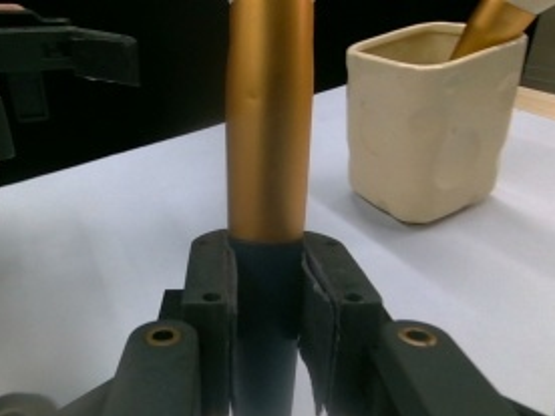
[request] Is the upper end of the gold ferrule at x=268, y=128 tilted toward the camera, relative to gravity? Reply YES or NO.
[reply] NO
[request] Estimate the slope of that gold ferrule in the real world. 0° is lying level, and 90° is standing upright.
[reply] 71°
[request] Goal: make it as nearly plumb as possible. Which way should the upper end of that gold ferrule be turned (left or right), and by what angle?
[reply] Turn it left by 9°
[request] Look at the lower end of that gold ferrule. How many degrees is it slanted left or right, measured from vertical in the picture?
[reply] Left by 1°
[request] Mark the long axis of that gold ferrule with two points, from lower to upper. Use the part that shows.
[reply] x=266, y=242 and x=271, y=0
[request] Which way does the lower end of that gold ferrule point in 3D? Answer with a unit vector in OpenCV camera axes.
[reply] x=-0.03, y=0.96, z=0.26
